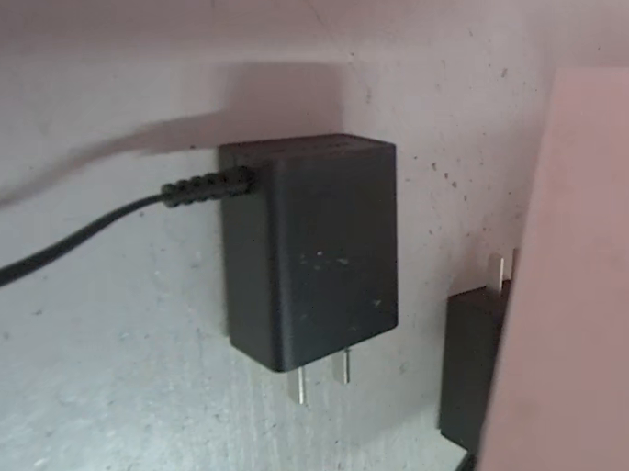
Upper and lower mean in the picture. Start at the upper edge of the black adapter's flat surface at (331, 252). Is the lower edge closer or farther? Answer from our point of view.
Farther

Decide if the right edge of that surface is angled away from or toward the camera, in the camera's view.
Away

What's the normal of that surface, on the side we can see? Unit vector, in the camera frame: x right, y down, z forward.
x=0.51, y=0.22, z=-0.83

